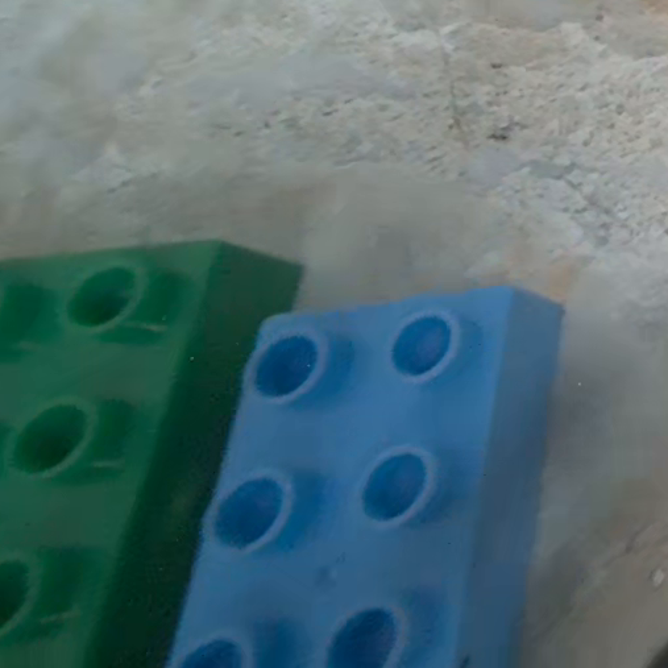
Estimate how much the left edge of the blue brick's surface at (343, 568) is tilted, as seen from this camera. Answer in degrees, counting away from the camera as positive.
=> 27
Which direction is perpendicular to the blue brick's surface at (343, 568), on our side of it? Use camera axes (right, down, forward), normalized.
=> x=-0.47, y=-0.20, z=-0.86
